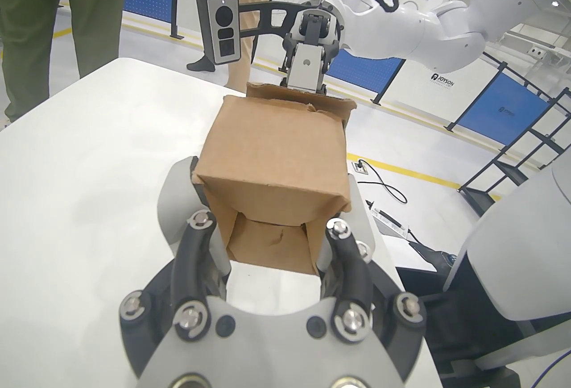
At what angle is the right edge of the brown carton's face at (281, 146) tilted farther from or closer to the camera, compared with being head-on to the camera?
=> 6° farther.
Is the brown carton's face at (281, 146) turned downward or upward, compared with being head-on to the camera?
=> Up.
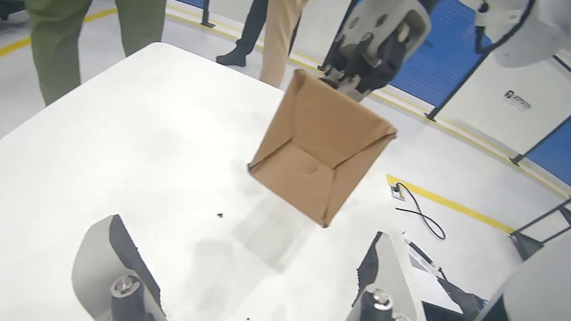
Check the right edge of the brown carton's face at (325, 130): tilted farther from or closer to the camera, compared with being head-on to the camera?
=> Closer.
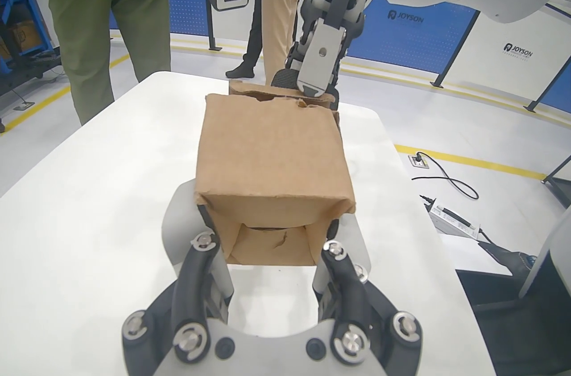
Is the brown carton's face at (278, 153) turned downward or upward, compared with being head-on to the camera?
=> Up.
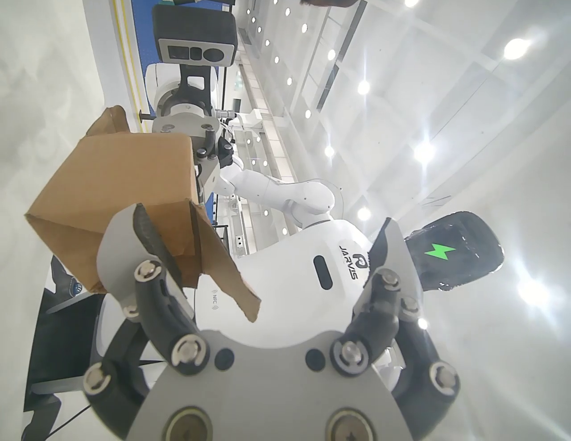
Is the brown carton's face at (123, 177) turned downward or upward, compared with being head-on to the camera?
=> Up.
